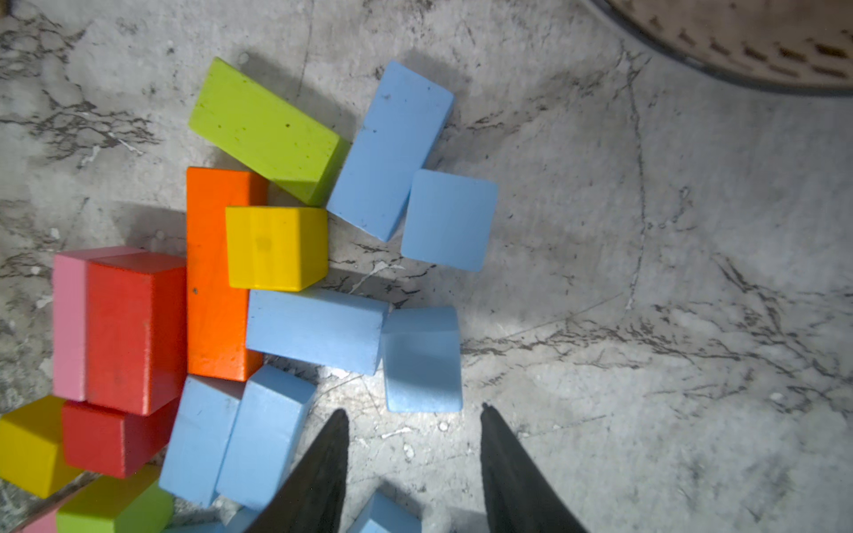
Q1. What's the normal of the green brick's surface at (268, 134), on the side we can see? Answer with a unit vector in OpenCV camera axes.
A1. (-0.05, 0.18, -0.98)

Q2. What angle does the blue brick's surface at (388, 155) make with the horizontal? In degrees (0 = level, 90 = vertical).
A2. 1 deg

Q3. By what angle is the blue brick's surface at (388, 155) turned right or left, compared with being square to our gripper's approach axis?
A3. left by 5 deg

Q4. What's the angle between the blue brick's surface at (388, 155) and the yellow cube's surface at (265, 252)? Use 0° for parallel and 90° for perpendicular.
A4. 2 deg

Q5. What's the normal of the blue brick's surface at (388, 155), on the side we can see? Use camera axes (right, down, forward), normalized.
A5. (-0.05, 0.16, -0.99)

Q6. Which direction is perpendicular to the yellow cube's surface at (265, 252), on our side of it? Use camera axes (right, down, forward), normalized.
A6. (-0.02, 0.15, -0.99)

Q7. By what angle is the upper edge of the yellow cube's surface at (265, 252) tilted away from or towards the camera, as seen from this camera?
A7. towards by 7 deg

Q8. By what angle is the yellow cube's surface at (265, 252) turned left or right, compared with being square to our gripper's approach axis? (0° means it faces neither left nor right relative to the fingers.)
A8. left by 3 deg

